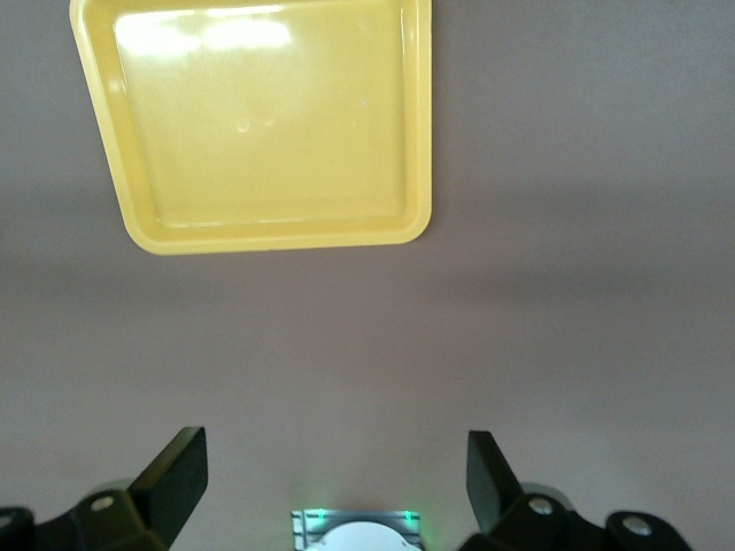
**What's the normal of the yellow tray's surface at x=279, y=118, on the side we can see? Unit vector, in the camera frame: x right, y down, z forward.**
x=-0.01, y=0.37, z=-0.93

